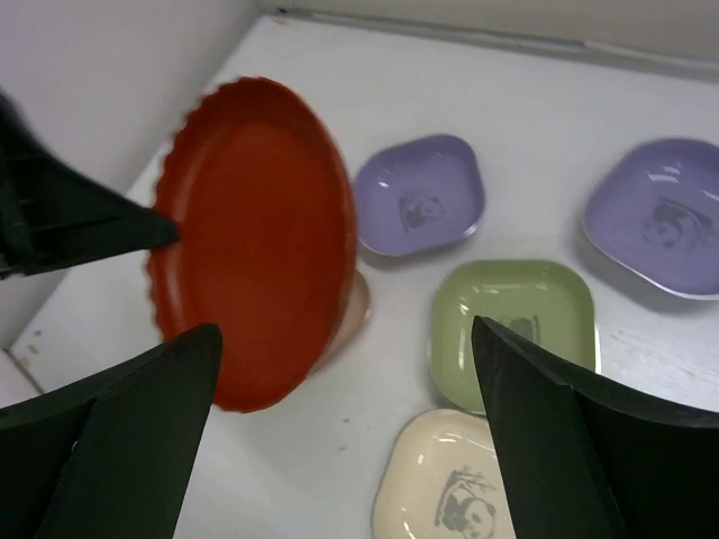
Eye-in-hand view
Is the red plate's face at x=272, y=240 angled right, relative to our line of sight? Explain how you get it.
Normal (right, down, forward): [-0.62, -0.03, -0.78]
Result: nope
